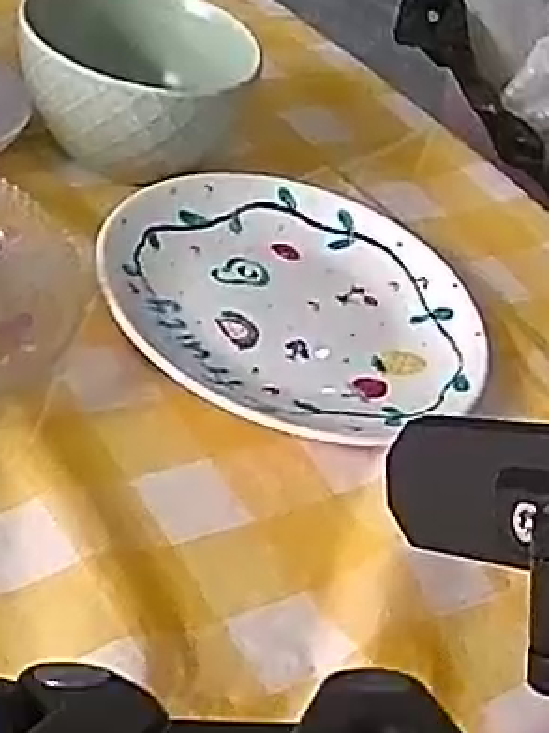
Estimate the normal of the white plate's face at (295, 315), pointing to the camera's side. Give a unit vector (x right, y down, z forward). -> [0.29, -0.76, -0.58]
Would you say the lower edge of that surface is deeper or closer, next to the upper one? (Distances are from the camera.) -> closer
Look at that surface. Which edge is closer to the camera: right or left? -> left
